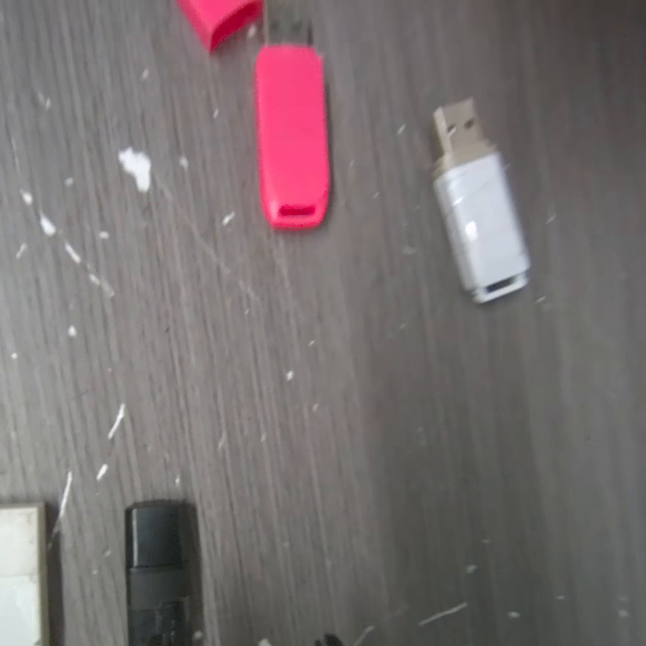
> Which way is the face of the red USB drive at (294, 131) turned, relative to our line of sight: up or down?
Up.
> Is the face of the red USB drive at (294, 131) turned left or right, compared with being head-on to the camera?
Right.
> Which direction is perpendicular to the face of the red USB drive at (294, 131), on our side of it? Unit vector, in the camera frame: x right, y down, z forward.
x=0.32, y=-0.11, z=-0.94
